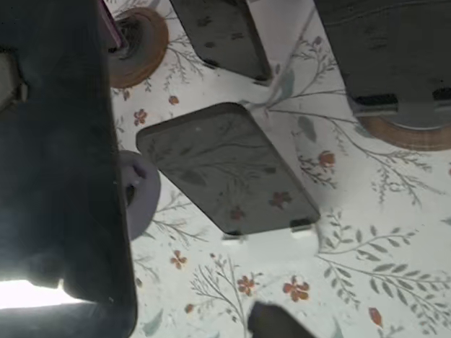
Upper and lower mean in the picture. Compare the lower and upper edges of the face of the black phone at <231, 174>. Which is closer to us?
The upper edge
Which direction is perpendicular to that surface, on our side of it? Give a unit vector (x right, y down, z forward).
x=0.08, y=0.86, z=-0.50
